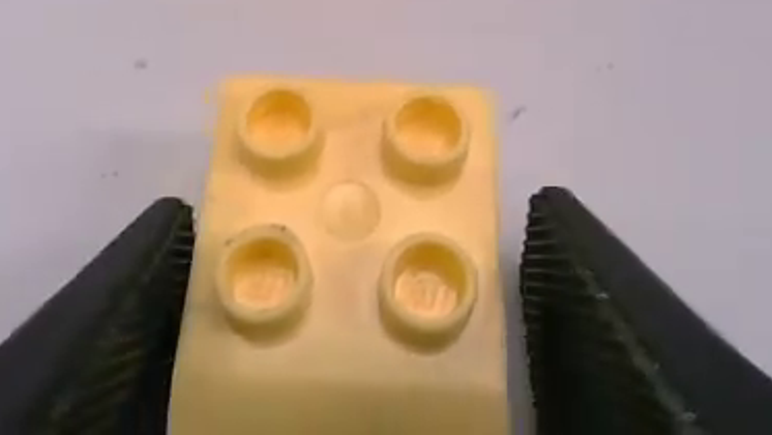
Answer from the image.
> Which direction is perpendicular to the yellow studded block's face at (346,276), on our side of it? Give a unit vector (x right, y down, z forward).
[0.01, -0.32, -0.95]
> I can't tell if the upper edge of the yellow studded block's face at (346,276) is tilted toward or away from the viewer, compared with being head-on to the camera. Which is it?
Away from the viewer
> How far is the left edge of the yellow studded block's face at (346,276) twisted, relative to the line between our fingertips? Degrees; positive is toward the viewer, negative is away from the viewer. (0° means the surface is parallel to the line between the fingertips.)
0
